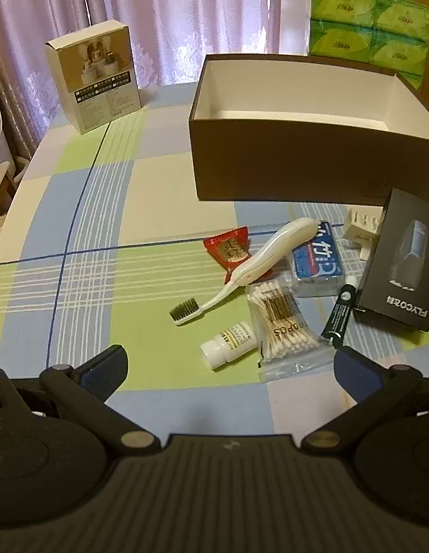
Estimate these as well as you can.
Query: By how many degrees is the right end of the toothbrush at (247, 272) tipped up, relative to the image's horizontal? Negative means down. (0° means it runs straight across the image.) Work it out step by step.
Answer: Ends: right (316, 217); left (177, 326)
Result: 38
